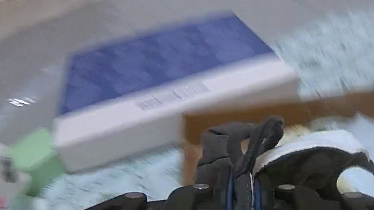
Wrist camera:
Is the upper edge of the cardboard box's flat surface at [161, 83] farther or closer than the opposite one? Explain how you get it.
Normal (right, down, forward): x=-0.18, y=-0.77, z=-0.62
Result: Farther

